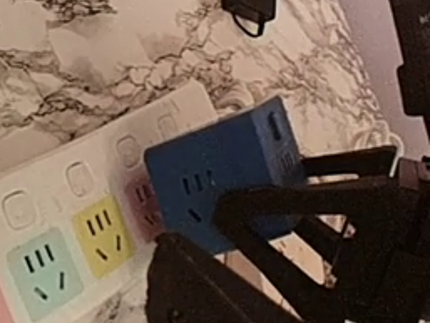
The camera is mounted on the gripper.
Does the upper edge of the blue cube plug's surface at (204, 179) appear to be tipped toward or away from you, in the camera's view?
toward me

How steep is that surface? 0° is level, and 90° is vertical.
80°

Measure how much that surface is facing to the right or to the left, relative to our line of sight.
20° to the left

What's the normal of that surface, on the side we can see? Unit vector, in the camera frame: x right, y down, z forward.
(-0.32, 0.19, -0.93)

